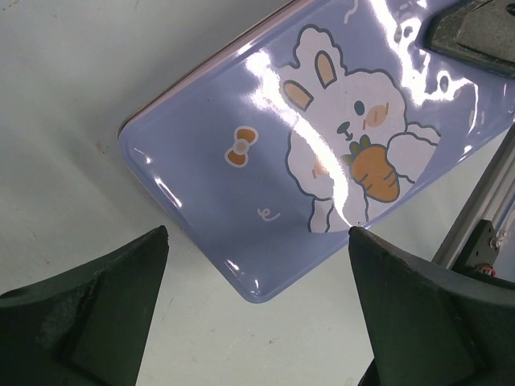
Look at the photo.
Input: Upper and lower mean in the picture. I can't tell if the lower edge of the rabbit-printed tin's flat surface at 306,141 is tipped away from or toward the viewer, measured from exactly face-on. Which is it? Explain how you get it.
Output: Normal (right, down, forward): x=0.25, y=0.32, z=-0.92
Result: away
